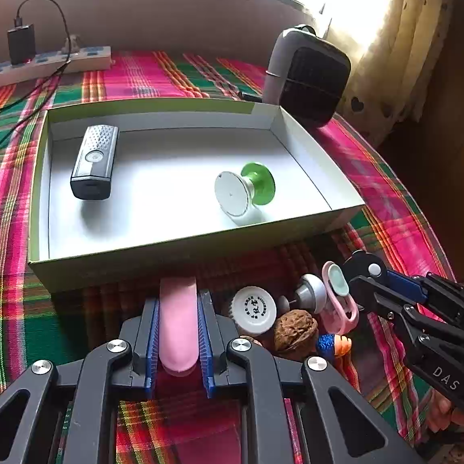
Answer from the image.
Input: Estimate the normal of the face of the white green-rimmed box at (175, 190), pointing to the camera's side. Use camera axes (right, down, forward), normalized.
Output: (0.34, -0.55, -0.76)
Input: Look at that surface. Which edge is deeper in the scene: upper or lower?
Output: The upper edge
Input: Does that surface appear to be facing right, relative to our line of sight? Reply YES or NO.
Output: YES
